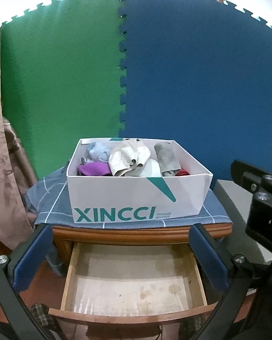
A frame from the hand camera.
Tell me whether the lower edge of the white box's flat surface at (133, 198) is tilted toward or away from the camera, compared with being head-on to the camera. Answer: Away from the camera
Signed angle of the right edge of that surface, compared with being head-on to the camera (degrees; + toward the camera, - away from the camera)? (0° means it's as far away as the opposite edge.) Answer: -12
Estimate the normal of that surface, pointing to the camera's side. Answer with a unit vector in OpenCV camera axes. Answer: (0.17, 0.49, -0.85)
